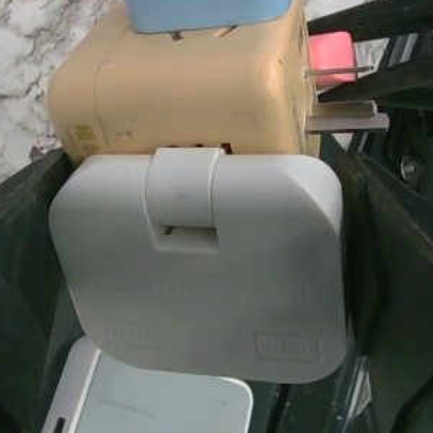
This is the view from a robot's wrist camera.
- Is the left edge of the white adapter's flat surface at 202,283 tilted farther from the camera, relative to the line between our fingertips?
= yep
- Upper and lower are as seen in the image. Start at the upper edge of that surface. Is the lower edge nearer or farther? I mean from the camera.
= farther
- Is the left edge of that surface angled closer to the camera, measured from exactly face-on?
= nope
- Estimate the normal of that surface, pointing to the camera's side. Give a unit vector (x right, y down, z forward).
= (-0.22, 0.60, -0.77)
